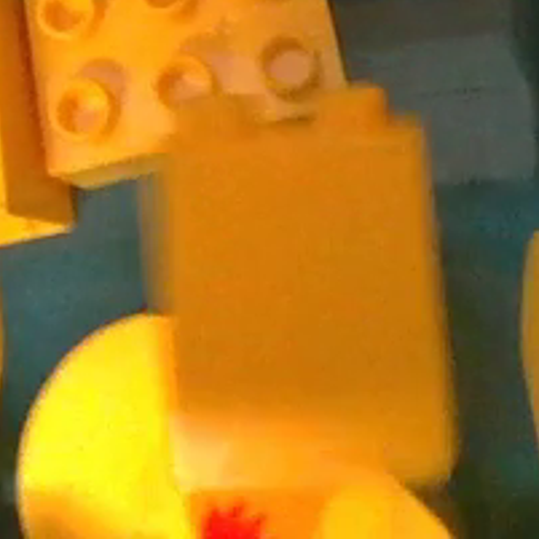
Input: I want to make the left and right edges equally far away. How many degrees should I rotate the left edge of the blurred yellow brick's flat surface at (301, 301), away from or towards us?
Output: turn it 7° towards us
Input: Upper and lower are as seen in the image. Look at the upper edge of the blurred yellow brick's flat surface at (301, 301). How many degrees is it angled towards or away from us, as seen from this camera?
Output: 3° towards us
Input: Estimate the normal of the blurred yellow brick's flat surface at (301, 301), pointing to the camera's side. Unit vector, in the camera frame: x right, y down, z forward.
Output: x=-0.15, y=0.03, z=-0.99
